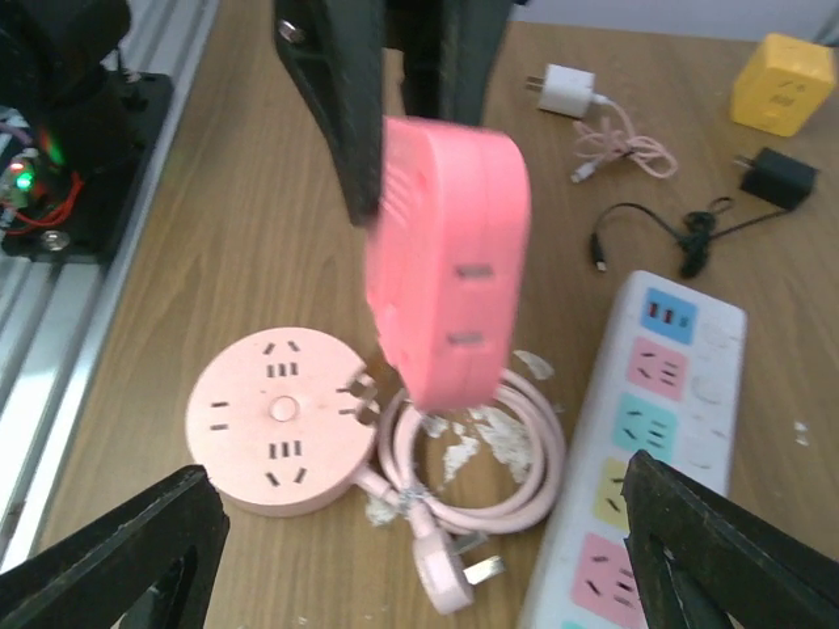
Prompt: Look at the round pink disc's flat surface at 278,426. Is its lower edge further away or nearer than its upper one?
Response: nearer

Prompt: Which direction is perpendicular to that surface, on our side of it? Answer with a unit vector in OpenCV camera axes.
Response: (0.09, -0.51, -0.85)

